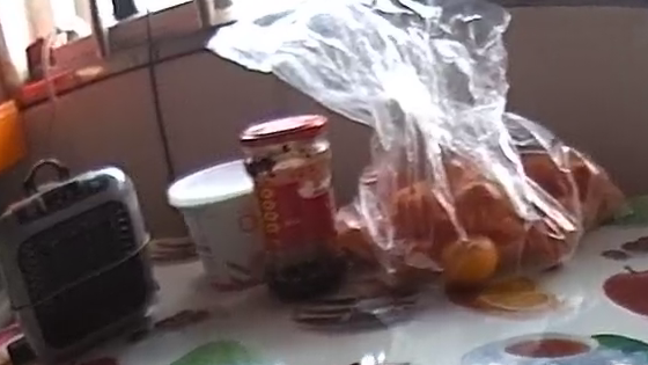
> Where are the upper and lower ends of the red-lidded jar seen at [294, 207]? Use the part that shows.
[284, 116] and [307, 299]
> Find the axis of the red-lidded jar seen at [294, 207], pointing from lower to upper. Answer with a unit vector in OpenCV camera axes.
(-0.12, -0.96, -0.24)
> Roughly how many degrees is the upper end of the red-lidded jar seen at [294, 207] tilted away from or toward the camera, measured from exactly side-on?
16 degrees toward the camera
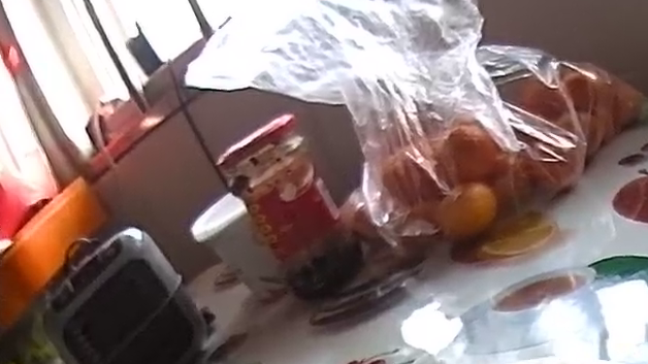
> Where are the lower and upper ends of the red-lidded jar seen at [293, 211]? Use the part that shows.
[338, 288] and [252, 133]
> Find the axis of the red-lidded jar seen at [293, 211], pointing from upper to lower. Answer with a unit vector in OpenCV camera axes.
(0.47, 0.85, 0.22)
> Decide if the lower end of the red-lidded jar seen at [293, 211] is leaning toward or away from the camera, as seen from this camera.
away from the camera
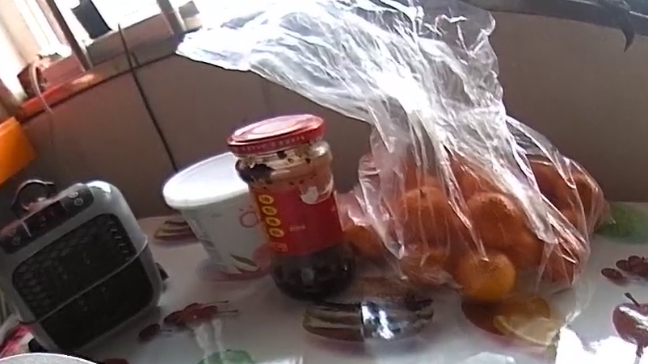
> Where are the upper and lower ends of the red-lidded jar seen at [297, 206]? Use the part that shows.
[270, 118] and [321, 296]
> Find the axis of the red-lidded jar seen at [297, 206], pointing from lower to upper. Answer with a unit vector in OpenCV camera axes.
(-0.20, -0.92, -0.35)
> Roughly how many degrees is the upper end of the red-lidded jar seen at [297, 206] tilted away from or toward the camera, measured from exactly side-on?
23 degrees toward the camera
